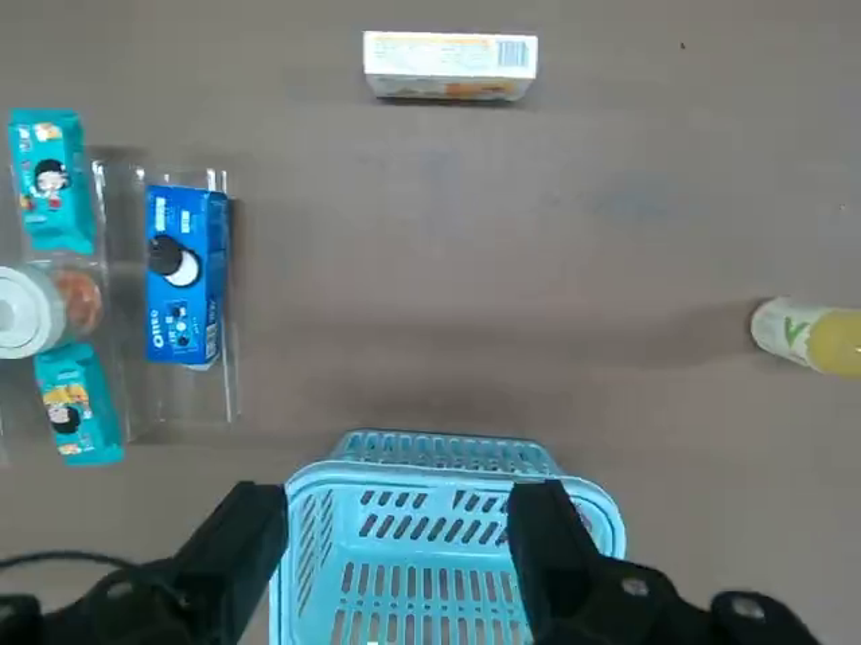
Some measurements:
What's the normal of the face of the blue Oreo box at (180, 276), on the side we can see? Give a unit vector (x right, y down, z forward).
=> (0.00, 0.18, -0.98)
